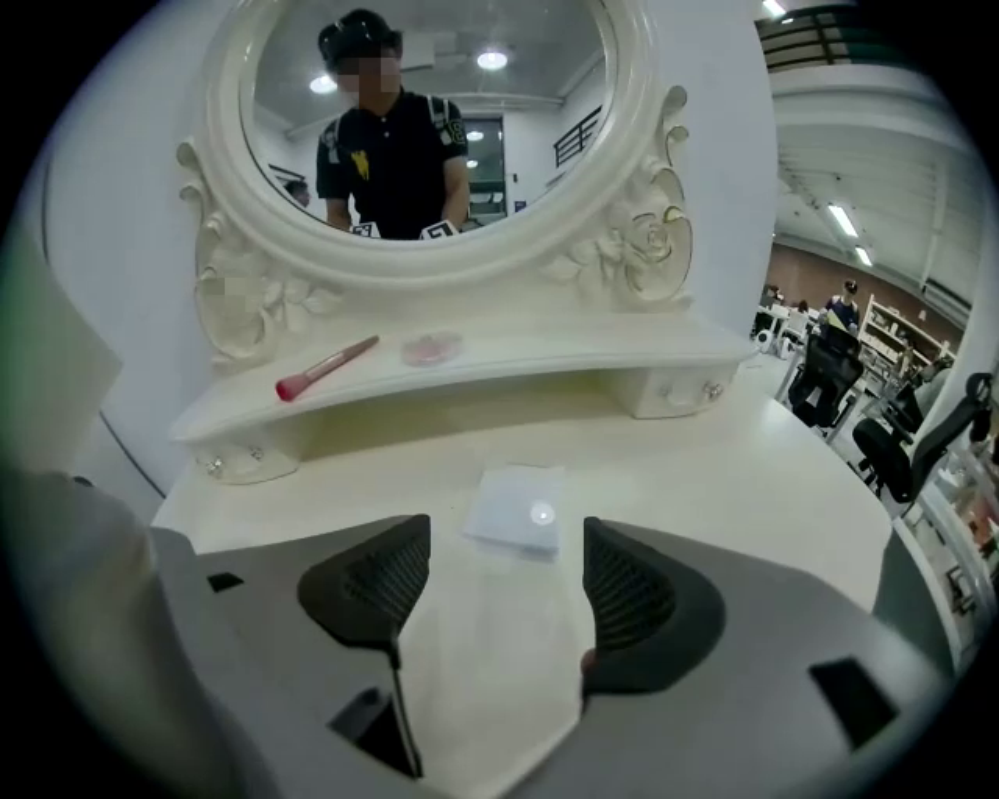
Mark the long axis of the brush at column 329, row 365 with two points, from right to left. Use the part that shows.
column 378, row 338 and column 278, row 397
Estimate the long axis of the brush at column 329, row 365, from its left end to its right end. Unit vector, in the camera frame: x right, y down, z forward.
x=0.31, y=-0.53, z=0.79
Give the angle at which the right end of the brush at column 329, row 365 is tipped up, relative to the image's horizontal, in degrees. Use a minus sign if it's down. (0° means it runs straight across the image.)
30
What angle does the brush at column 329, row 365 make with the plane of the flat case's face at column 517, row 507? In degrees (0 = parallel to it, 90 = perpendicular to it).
2°
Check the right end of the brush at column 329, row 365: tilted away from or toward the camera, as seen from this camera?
away from the camera
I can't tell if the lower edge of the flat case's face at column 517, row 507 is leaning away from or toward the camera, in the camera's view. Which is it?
toward the camera
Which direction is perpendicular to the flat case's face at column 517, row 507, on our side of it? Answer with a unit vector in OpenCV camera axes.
x=-0.06, y=-0.82, z=-0.58
